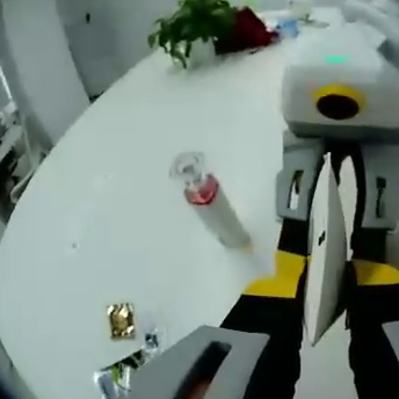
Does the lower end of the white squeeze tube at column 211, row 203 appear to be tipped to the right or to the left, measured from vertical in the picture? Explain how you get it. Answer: Ends: lower column 244, row 250; upper column 181, row 154
Result: Right
